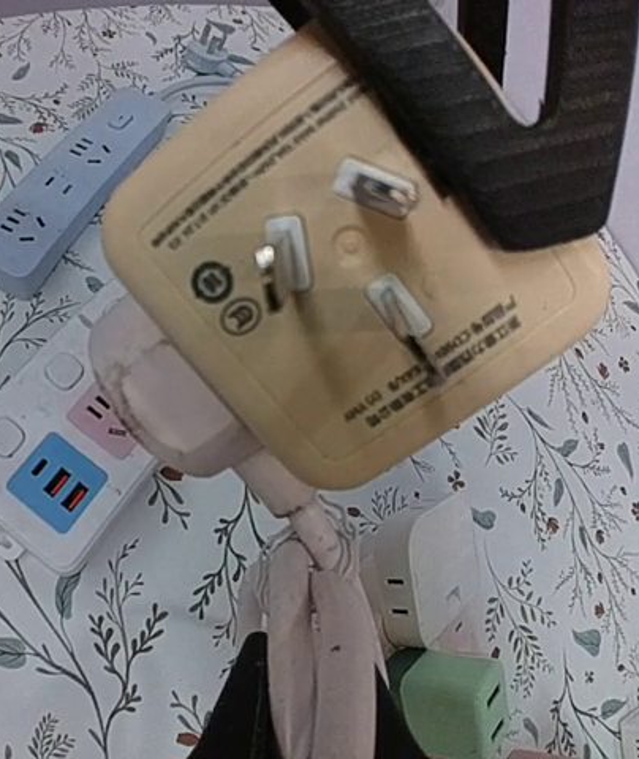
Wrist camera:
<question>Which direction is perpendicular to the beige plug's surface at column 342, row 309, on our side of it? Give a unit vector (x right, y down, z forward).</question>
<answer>[-0.02, 0.37, -0.93]</answer>
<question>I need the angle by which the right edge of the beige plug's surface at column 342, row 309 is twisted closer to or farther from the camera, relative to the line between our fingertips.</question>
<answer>3 degrees closer.</answer>
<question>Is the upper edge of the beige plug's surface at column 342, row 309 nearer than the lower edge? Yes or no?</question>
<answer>Yes.</answer>
